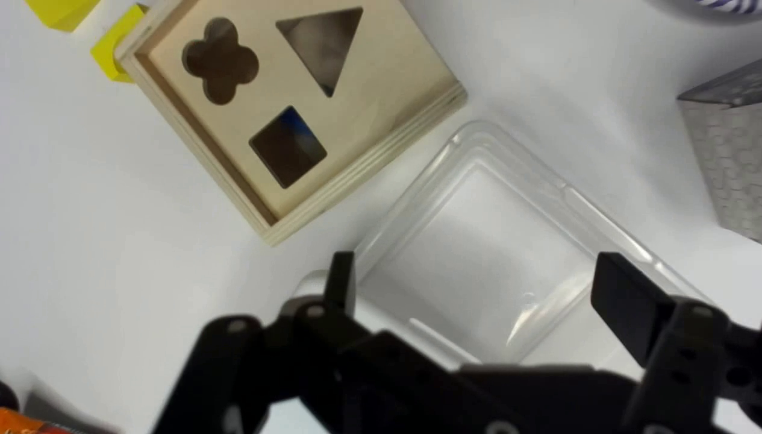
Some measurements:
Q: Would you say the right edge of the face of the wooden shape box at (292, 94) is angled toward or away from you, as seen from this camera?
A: toward
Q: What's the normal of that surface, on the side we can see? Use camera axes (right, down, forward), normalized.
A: x=-0.19, y=0.25, z=-0.95
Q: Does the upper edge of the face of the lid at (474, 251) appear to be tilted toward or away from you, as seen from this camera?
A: toward
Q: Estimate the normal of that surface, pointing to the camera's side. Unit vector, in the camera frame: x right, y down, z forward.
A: x=-0.18, y=0.24, z=-0.95
